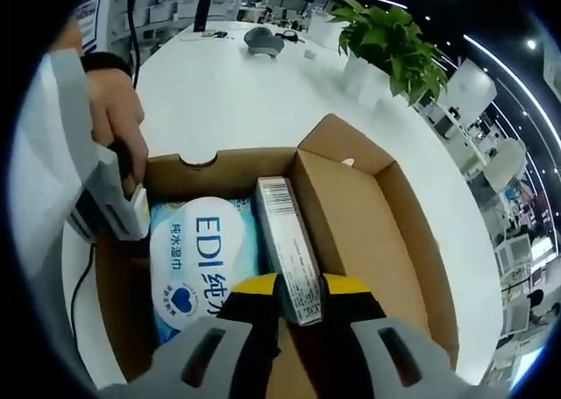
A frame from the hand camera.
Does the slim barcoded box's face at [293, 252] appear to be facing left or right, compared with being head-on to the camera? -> Right
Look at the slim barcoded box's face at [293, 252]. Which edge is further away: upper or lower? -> Upper
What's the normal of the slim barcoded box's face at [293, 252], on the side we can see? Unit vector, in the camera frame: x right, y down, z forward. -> [0.23, -0.46, -0.86]
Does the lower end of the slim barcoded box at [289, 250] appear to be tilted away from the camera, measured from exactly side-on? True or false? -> False
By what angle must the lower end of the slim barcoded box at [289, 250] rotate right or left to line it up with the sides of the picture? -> Turn it 13° left
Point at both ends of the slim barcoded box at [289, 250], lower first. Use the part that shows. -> [308, 325] and [273, 175]
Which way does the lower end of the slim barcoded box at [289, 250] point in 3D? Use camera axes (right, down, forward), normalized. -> [0.19, 0.89, -0.42]
